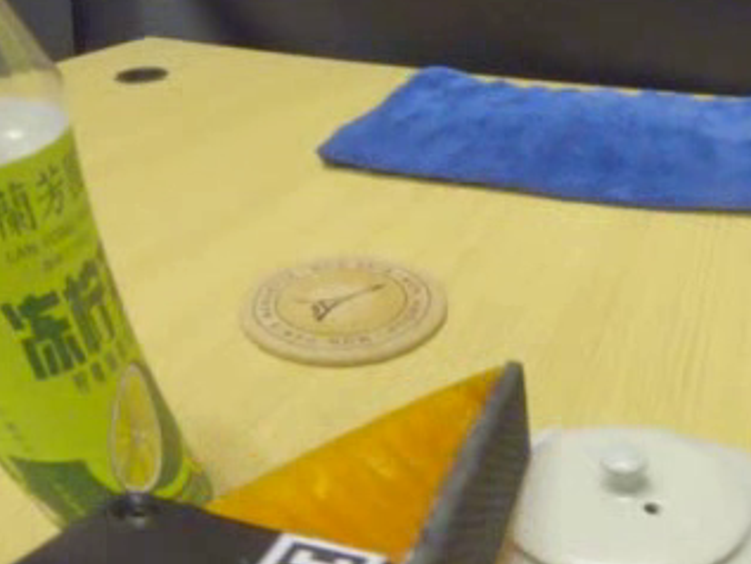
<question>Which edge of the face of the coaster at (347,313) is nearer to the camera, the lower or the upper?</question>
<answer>the lower edge</answer>
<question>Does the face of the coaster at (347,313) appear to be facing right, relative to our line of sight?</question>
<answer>nope</answer>
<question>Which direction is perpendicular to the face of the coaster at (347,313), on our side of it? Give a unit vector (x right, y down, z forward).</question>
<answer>[-0.10, -0.85, -0.52]</answer>
